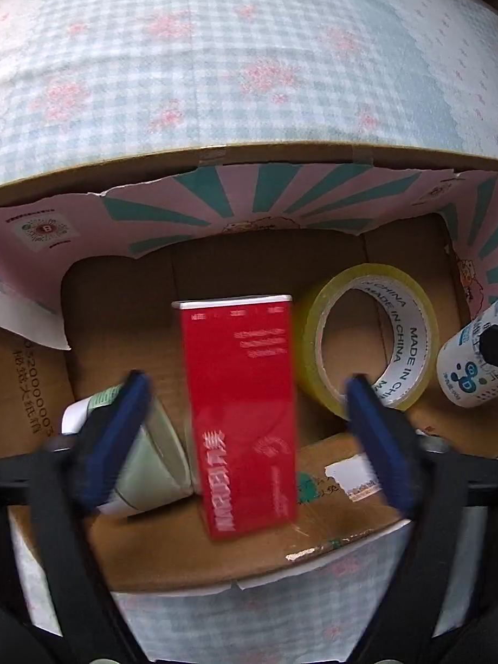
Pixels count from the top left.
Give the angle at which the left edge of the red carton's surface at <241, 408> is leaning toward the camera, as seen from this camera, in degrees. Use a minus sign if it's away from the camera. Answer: 6
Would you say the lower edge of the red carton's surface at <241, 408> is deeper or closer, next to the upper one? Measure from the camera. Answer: deeper
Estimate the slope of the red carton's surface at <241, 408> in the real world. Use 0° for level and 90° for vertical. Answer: 7°
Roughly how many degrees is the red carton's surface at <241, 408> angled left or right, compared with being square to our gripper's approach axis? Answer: right by 7°
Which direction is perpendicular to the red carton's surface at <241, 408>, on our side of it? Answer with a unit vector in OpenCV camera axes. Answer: (0.13, 0.12, -0.98)
